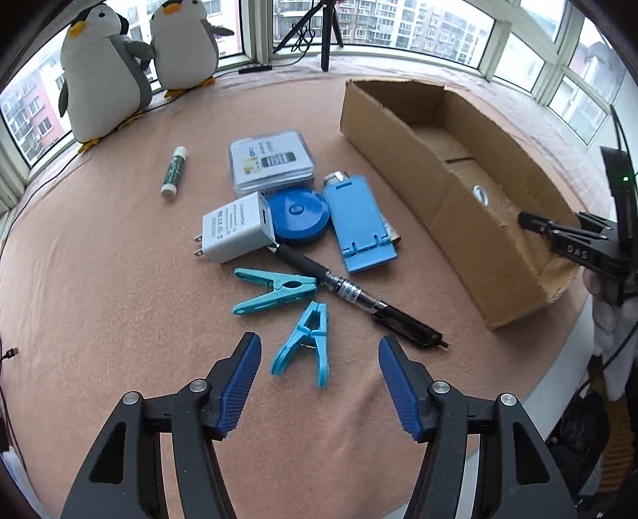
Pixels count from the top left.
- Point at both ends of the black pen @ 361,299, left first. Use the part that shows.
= 276,247 and 445,351
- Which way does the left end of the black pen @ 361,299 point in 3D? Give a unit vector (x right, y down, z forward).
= [-0.84, -0.51, 0.19]
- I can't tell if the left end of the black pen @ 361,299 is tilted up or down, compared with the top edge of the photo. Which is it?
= Up.
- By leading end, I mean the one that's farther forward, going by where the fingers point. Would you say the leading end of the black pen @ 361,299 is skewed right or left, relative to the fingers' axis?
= Left.
